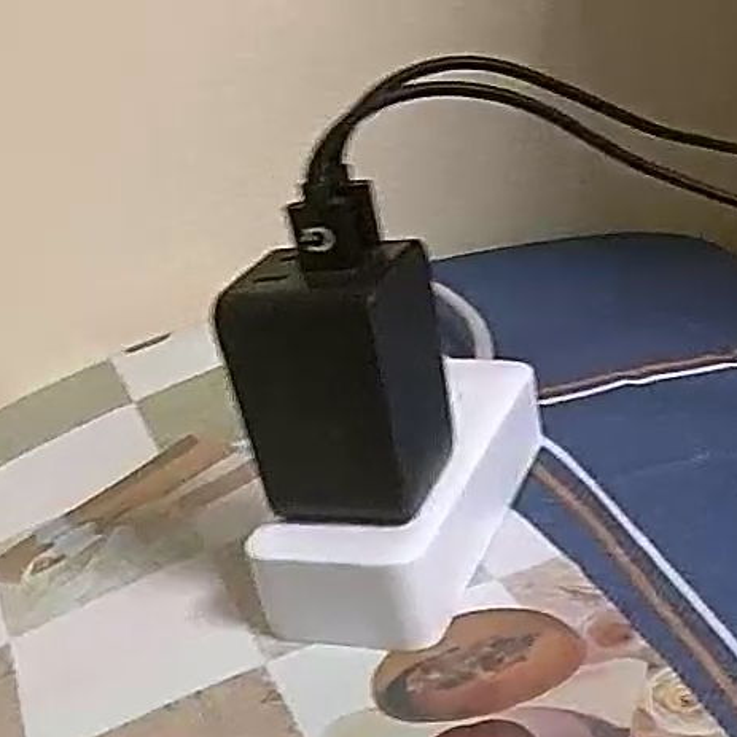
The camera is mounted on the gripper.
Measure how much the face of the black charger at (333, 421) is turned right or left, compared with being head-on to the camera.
left by 20°
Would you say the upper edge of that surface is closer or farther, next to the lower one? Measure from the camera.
closer
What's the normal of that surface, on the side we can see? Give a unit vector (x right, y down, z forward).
(-0.27, 0.45, -0.85)
